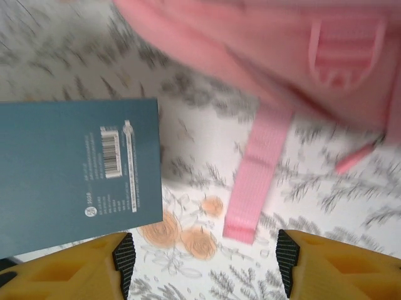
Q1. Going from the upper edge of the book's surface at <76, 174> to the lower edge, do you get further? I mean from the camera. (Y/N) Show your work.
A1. Normal (right, down, forward): [0.43, 0.27, -0.86]
Result: Y

